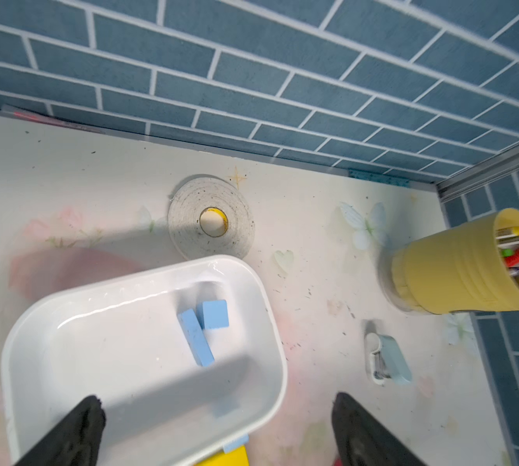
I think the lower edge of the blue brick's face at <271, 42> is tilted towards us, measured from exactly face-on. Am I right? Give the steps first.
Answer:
Normal (right, down, forward): x=0.10, y=0.96, z=-0.27
Result: No.
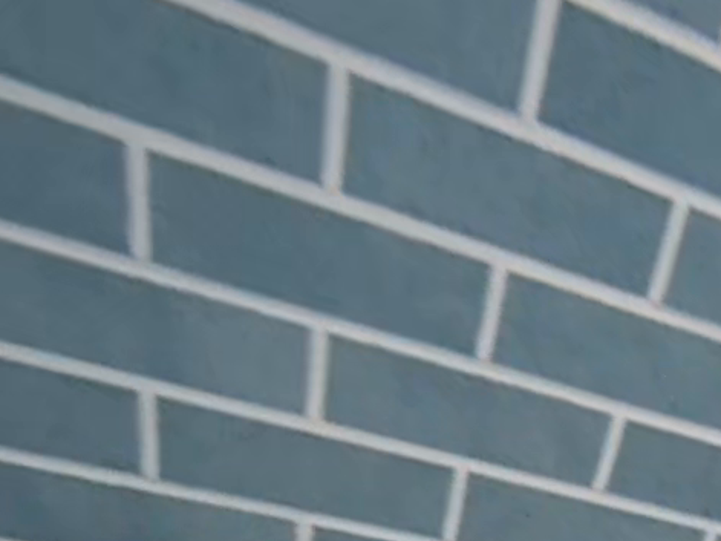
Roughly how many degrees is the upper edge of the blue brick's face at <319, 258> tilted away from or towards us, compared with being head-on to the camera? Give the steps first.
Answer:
Normal (right, down, forward): x=-0.01, y=0.50, z=-0.87
Result: 29° towards us.
